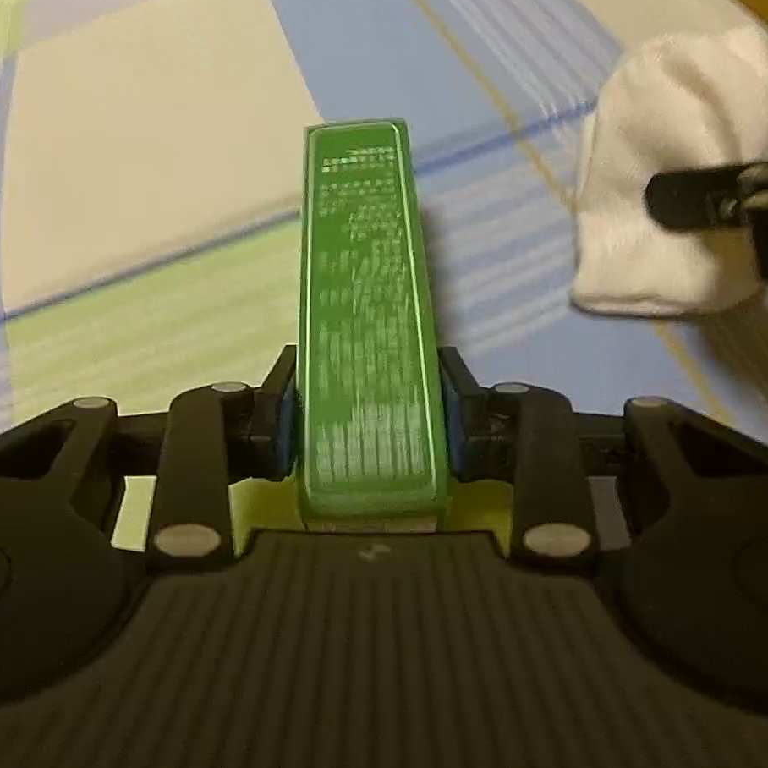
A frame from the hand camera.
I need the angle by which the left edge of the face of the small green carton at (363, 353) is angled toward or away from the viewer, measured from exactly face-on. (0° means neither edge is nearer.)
5 degrees away from the viewer
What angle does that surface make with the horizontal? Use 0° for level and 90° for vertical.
7 degrees
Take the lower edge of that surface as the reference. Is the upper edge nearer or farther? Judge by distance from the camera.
farther
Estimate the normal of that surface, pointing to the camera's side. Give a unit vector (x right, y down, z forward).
[-0.04, -0.45, -0.89]
